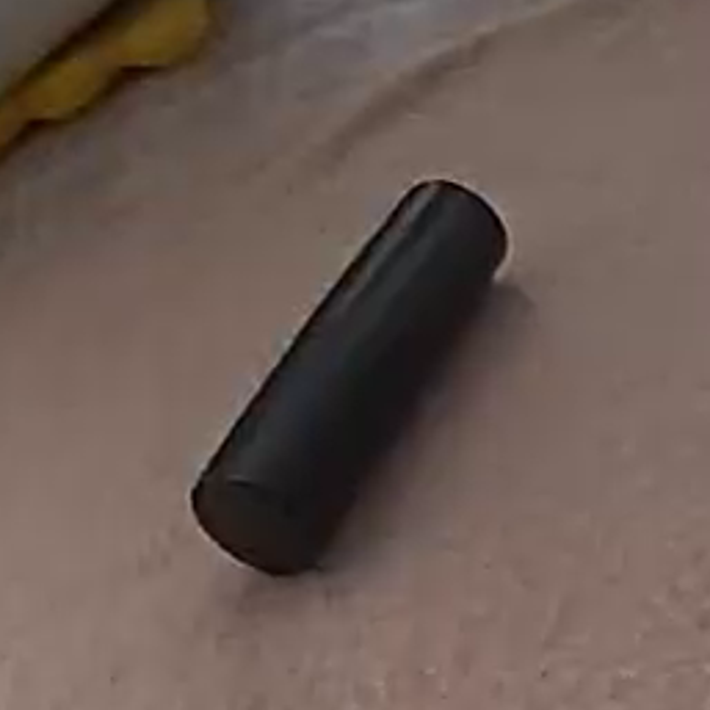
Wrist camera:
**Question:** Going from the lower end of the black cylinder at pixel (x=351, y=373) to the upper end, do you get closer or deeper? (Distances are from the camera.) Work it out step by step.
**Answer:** Ends: upper (x=477, y=195); lower (x=235, y=557)
Axis, lower to upper (right, down, forward): x=0.48, y=-0.70, z=0.52
Result: Deeper.

